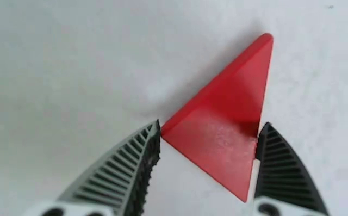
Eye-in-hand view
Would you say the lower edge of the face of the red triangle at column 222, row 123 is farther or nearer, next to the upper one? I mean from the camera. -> Farther
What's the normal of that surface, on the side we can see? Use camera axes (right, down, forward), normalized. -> [0.06, 0.49, -0.87]
